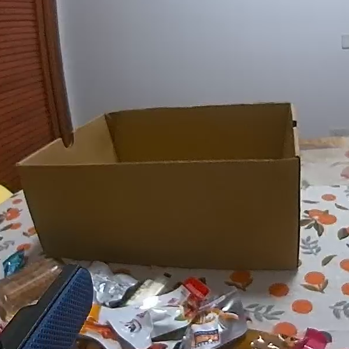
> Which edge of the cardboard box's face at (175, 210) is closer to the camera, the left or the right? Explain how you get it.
Normal (right, down, forward): (-0.27, 0.44, -0.86)
Result: Right
